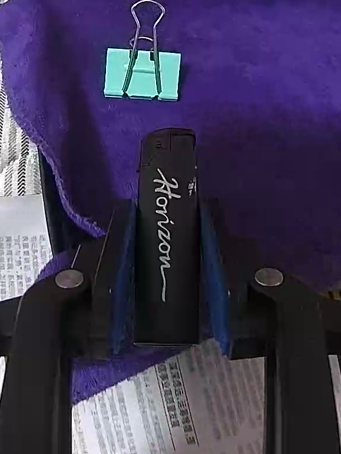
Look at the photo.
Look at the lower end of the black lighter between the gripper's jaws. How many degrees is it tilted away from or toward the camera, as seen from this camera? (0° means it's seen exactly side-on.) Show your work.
Ends: lower x=167, y=345; upper x=166, y=129
Axis, upper to lower (right, down, forward): x=0.01, y=0.96, z=-0.30
Result: 17° toward.
